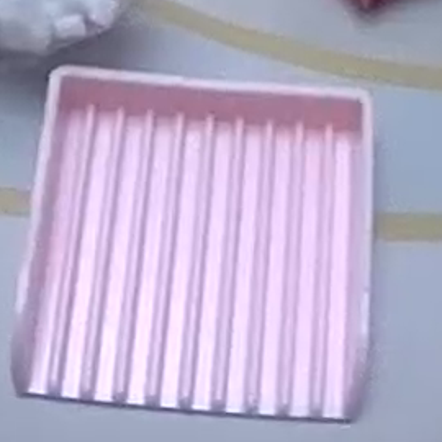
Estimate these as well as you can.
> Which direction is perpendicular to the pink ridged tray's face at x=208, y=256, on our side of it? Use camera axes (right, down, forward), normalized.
x=0.02, y=-0.31, z=-0.95
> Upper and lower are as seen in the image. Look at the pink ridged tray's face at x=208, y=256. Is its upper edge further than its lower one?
Yep.
